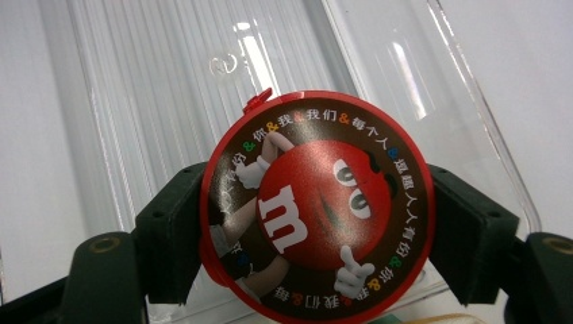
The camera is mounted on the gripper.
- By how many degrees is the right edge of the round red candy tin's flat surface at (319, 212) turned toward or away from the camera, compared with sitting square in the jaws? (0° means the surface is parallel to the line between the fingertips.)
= 0°
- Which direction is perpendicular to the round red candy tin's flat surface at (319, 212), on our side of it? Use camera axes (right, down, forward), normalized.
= (0.02, -0.09, -1.00)
